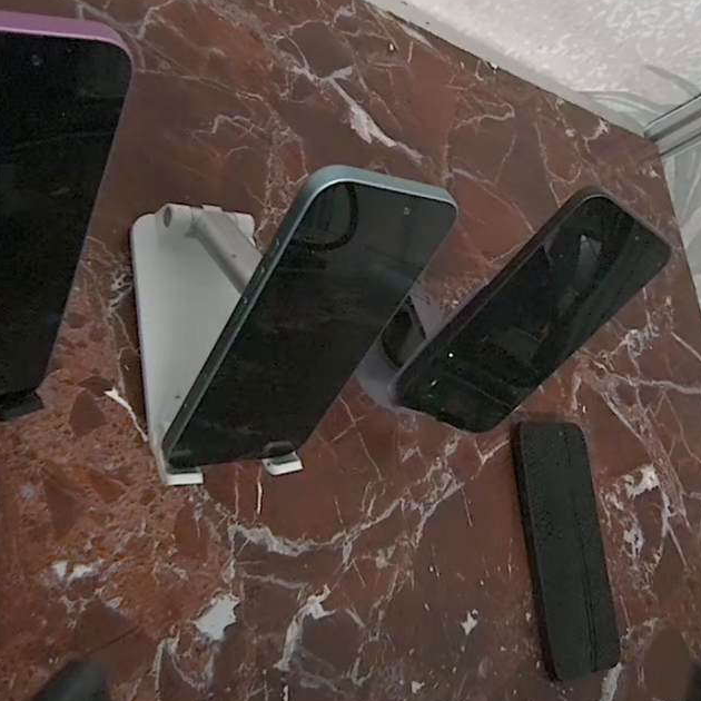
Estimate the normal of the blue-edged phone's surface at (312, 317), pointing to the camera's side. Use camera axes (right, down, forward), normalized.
(0.42, 0.74, -0.53)

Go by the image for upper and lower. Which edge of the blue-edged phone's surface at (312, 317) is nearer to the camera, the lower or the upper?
Upper

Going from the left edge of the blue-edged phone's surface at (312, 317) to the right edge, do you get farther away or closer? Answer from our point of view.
Farther away

